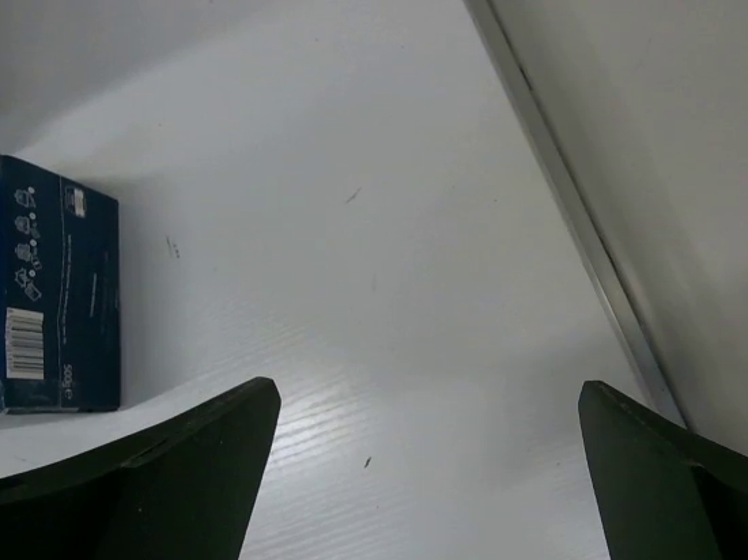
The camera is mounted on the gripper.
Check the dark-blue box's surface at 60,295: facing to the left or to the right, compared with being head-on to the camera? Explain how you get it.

Normal (right, down, forward): x=0.95, y=-0.15, z=-0.27
Result: Right

